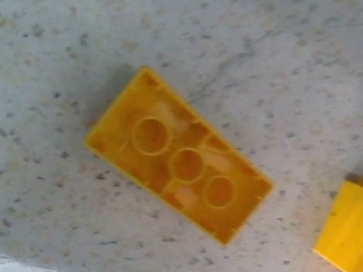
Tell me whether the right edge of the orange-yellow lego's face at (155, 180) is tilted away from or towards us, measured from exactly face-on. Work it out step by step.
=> Normal (right, down, forward): x=0.32, y=0.02, z=-0.95
Result: Away
